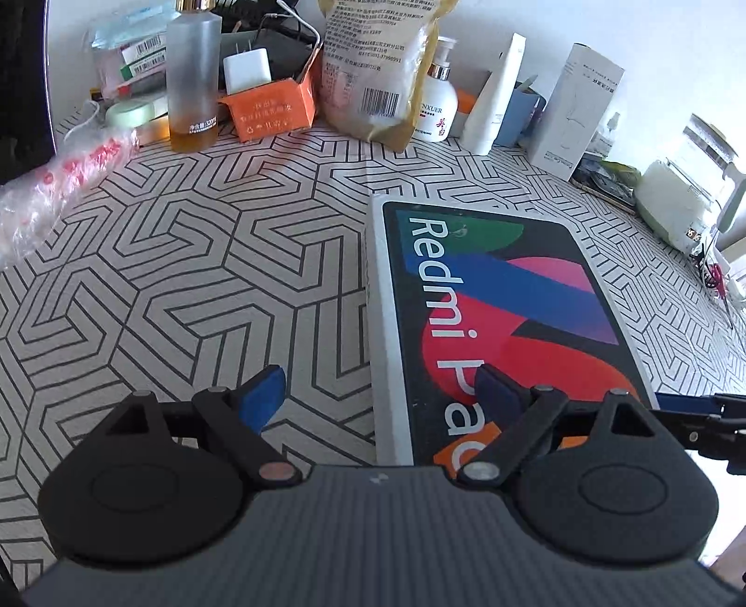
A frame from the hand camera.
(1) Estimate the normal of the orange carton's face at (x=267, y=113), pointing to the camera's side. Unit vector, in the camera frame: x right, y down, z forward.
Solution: x=0.12, y=0.84, z=-0.53
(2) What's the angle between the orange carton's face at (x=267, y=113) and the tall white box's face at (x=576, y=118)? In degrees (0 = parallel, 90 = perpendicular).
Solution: 25 deg
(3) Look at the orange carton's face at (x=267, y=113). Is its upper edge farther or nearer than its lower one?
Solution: Nearer
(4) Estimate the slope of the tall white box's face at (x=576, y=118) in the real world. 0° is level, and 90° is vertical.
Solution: 90 deg
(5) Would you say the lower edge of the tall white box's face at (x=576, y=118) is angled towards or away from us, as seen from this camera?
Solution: Away
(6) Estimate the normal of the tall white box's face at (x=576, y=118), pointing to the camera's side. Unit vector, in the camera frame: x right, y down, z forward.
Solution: x=-0.28, y=0.72, z=-0.64
